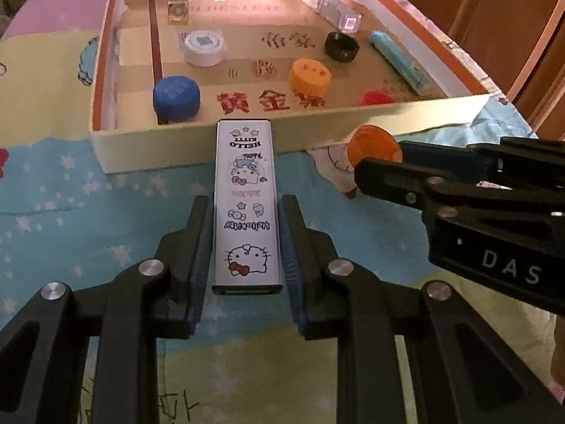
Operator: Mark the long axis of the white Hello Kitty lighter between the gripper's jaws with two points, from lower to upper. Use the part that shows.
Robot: (249, 293) and (244, 119)
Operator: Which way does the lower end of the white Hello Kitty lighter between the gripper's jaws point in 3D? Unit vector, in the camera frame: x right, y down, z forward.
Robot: x=0.09, y=0.91, z=-0.40
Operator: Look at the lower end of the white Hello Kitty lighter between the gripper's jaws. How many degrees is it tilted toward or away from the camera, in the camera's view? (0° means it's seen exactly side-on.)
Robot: Toward by 27°
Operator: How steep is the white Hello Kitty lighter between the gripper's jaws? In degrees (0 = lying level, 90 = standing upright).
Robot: 5°
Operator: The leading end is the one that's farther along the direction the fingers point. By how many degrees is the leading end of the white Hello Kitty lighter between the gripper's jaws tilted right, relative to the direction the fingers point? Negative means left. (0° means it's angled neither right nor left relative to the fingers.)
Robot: -2
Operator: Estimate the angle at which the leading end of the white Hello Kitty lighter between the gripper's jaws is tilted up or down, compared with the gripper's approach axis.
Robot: Up by 35°
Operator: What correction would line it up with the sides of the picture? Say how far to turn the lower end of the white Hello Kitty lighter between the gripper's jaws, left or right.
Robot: Turn it left by 2°
